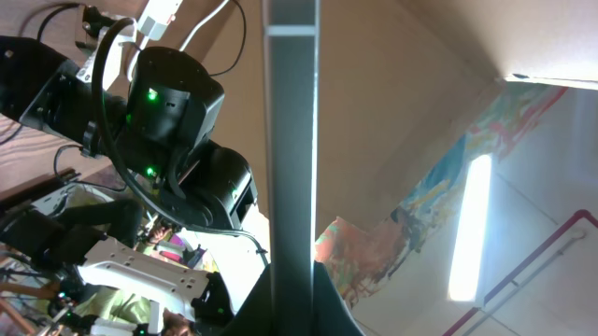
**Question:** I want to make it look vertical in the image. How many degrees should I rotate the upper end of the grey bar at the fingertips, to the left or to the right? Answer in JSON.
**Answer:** {"turn": "none", "degrees": 0}

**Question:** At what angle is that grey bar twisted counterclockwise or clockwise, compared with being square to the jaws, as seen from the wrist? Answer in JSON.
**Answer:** {"direction": "none", "degrees": 0}

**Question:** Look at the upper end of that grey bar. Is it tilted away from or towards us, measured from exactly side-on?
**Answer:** Towards.

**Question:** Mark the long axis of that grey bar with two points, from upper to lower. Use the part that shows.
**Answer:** (292, 0) and (293, 335)

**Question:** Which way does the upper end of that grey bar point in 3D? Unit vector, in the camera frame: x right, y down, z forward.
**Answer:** x=0.00, y=-0.95, z=-0.30

